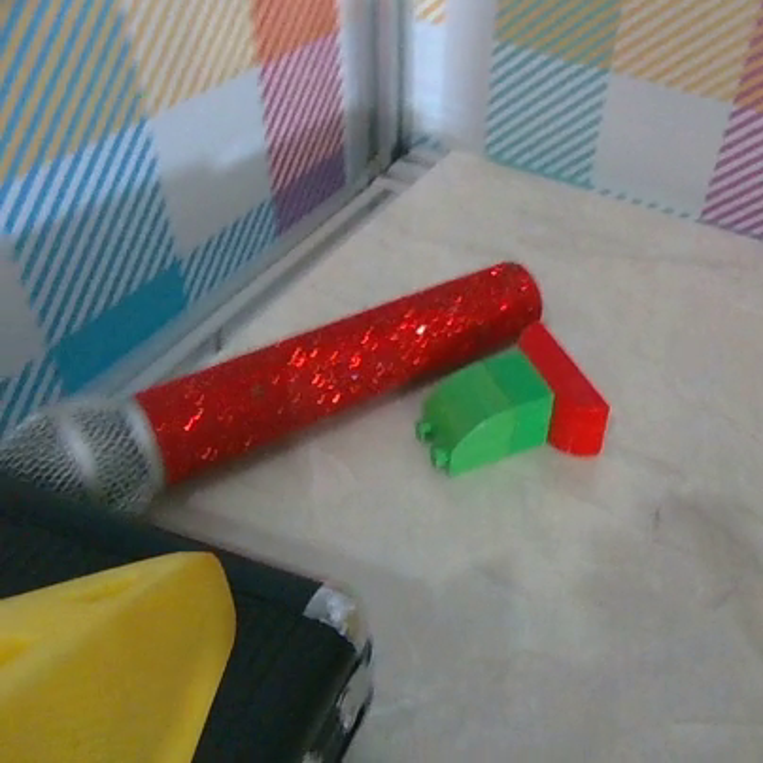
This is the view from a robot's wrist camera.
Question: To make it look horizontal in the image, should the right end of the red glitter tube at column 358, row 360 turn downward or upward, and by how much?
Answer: Turn it 21 degrees downward.

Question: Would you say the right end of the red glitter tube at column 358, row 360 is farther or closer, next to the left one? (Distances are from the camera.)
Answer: Farther.

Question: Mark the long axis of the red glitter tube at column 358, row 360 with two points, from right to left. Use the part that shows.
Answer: column 539, row 292 and column 149, row 440

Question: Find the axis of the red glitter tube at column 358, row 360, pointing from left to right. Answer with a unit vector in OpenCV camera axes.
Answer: x=0.86, y=-0.35, z=0.37

